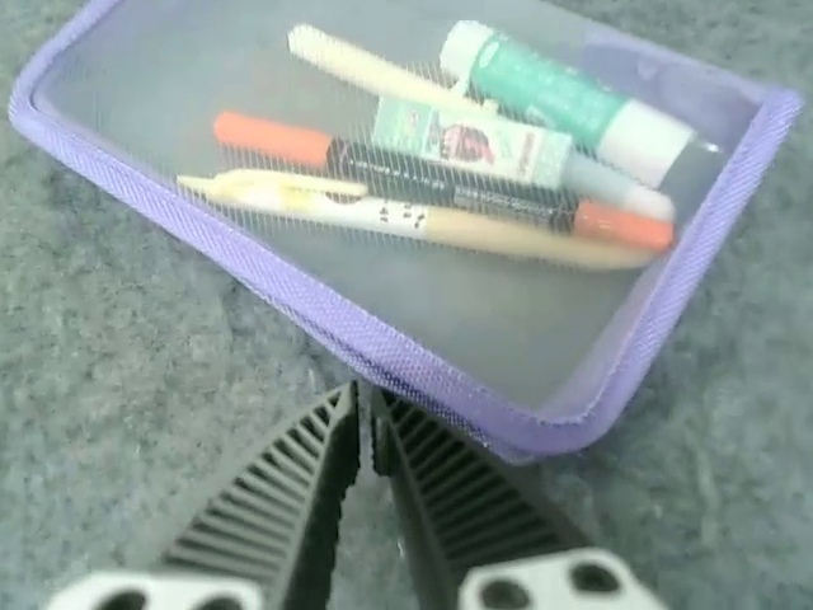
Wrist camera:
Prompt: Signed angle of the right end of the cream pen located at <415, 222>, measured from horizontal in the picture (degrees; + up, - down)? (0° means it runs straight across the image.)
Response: -10

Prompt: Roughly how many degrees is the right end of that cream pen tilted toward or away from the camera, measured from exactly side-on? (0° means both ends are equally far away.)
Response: Toward the camera by 6 degrees.

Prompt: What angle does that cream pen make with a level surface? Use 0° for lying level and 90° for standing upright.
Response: 3 degrees.

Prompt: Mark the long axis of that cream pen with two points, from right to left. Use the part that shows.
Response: <653, 265> and <177, 179>

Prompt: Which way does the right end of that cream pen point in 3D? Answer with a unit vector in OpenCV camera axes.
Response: [0.98, 0.19, -0.07]

